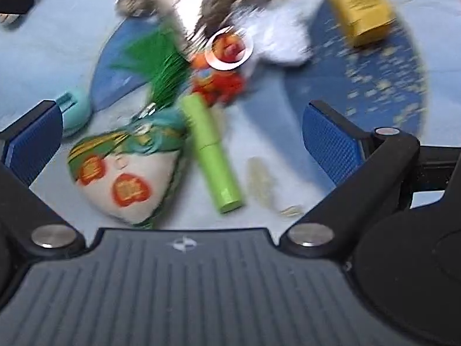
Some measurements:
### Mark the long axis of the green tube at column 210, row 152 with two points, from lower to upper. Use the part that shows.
column 232, row 210 and column 189, row 94

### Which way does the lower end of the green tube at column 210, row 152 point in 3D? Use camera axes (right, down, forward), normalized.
[0.33, 0.89, -0.31]

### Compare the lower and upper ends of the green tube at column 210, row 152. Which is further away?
upper

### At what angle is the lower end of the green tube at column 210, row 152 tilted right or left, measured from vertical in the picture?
20 degrees right

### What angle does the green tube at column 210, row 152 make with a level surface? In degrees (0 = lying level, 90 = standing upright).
3 degrees

